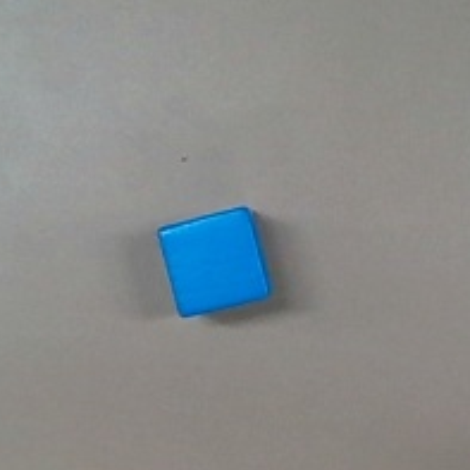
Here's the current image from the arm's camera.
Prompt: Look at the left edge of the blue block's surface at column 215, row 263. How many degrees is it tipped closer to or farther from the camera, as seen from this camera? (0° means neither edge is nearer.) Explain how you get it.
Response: Normal (right, down, forward): (-0.07, 0.02, -1.00)
Result: 5 degrees farther

